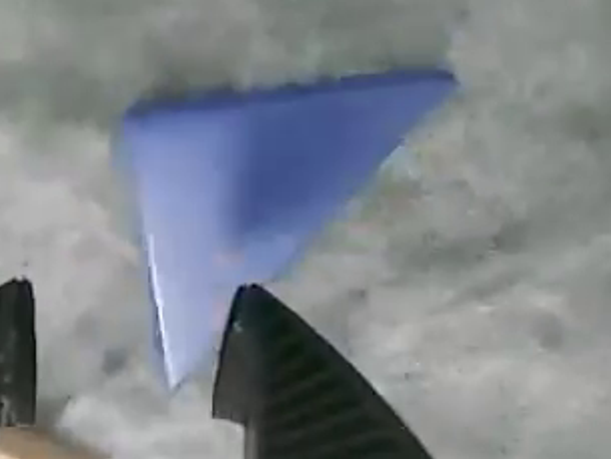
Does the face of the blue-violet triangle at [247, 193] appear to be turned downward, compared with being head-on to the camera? yes
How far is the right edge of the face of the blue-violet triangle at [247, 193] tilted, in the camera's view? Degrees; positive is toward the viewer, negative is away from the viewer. 0
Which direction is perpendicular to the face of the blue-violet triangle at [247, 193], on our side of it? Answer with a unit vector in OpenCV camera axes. (0.06, 0.38, -0.92)
